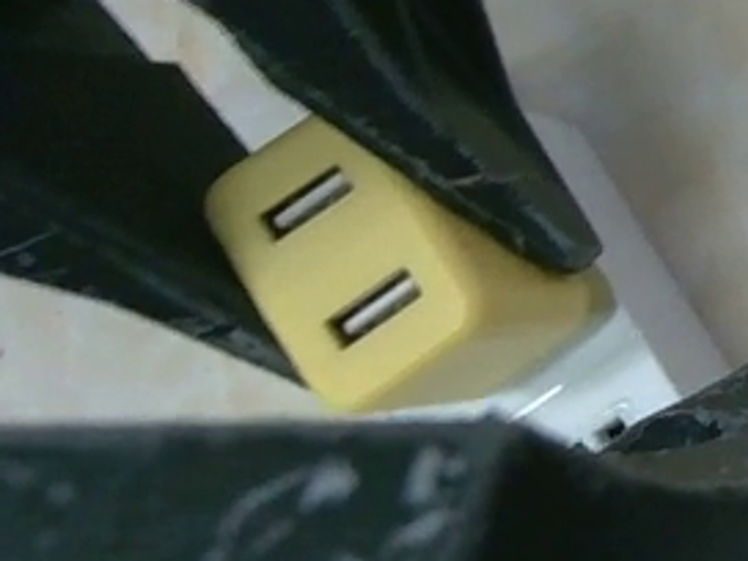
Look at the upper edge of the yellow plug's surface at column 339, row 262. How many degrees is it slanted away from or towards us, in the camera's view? 3° away
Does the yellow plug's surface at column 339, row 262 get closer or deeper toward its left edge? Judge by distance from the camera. deeper
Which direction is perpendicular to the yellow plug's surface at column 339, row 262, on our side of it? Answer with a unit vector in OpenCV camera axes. (-0.52, -0.04, -0.85)
